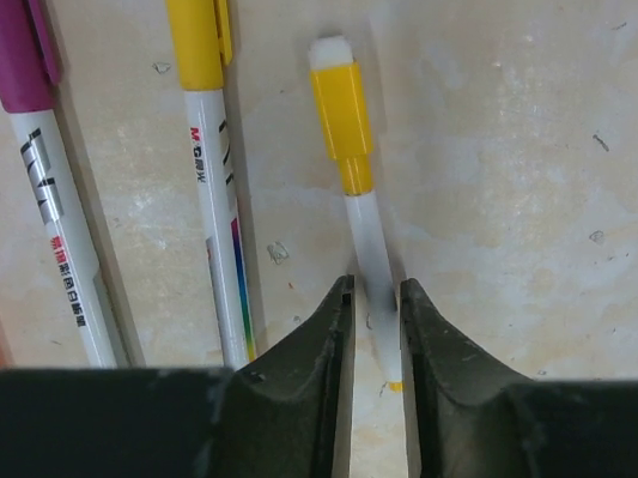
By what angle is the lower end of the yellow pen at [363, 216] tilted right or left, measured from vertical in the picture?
11° right
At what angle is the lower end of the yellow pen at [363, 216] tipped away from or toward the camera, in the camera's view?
29° away
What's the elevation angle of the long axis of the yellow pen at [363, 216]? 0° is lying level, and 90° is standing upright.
6°
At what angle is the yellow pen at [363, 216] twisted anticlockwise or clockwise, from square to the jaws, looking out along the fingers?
9° anticlockwise
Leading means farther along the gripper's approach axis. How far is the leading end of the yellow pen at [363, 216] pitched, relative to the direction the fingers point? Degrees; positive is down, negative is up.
-68
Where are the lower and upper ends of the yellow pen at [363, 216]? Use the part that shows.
[398, 391] and [328, 37]
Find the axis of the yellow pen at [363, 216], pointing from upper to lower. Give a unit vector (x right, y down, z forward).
(0.22, 0.87, 0.44)
